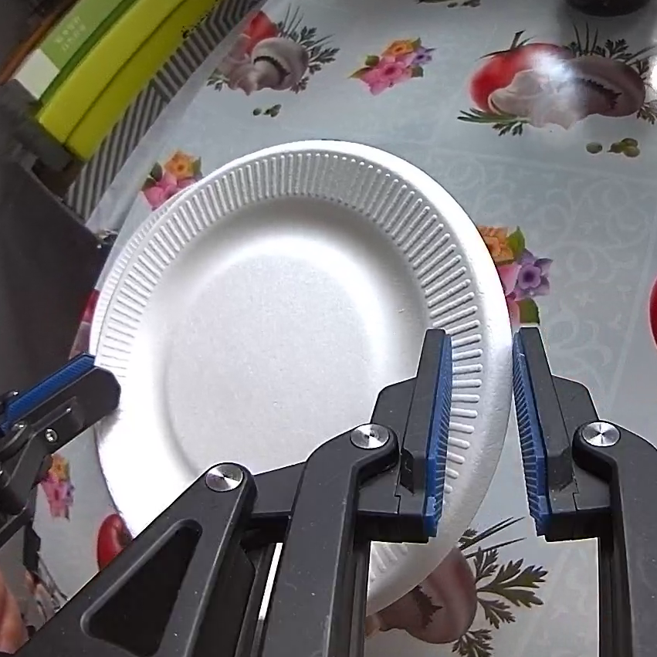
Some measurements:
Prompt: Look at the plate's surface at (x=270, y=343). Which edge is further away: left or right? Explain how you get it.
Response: Normal (right, down, forward): x=-0.48, y=-0.26, z=-0.84
Result: The left edge.

